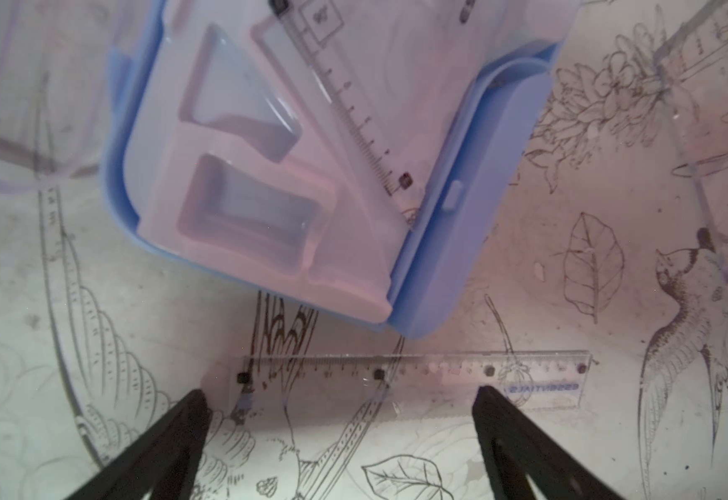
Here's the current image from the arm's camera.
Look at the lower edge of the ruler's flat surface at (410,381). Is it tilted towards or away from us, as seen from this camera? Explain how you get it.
Normal (right, down, forward): [0.29, 0.20, -0.94]
Result: away from us
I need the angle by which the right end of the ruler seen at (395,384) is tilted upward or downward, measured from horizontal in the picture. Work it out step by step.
Ends: right (598,375); left (227,391)
Result: 2 deg upward
